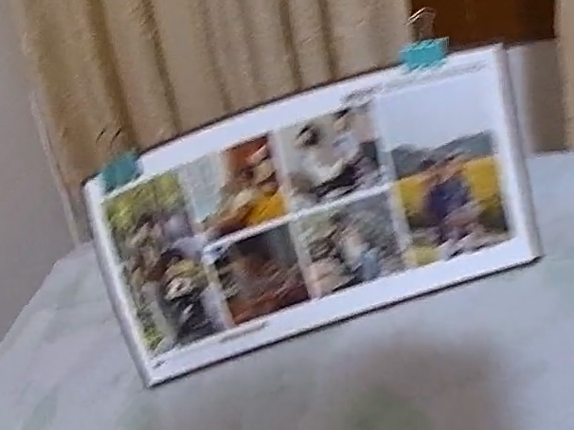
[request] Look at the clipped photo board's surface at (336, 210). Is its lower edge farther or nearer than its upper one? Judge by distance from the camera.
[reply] farther
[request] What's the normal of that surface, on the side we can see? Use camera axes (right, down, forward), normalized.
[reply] (-0.18, 0.16, -0.97)
